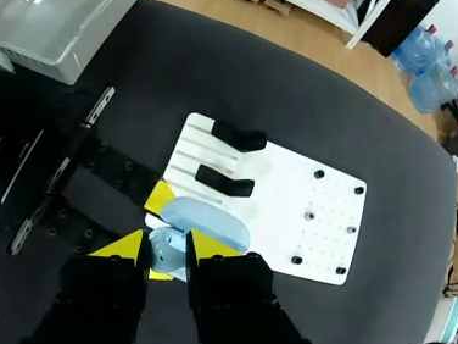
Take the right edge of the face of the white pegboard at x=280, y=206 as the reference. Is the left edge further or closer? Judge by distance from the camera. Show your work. Normal (right, down, forward): (0.23, -0.22, -0.95)
Result: Closer
